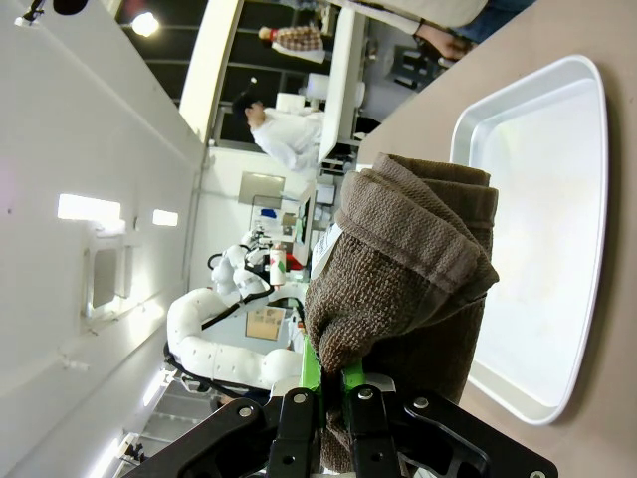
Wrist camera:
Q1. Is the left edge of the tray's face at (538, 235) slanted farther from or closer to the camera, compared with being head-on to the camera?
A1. Farther.

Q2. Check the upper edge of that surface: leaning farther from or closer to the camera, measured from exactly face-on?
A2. Farther.

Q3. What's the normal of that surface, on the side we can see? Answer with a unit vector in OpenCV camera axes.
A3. [-0.98, -0.13, -0.14]

